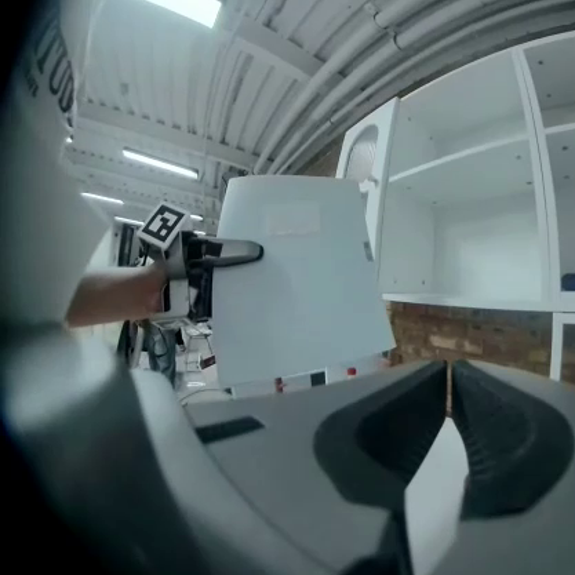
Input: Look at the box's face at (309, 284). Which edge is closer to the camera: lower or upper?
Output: The lower edge
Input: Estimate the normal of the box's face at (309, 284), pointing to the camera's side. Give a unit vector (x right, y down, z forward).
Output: (-0.14, -0.29, -0.95)
